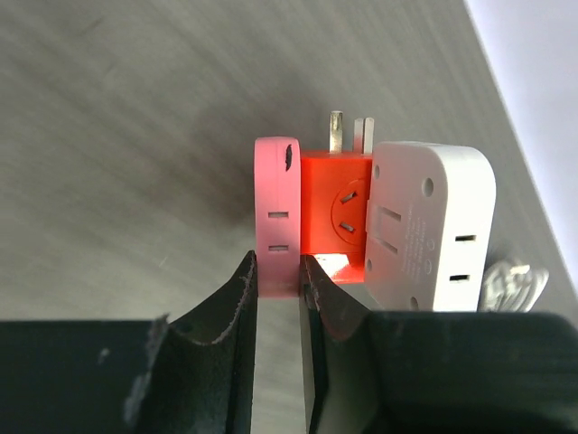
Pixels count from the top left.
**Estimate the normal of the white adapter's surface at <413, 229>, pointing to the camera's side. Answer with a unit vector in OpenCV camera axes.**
[-0.97, 0.02, -0.25]

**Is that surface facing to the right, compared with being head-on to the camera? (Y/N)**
N

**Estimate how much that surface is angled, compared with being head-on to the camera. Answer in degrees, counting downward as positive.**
4

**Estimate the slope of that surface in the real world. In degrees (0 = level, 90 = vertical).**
69 degrees

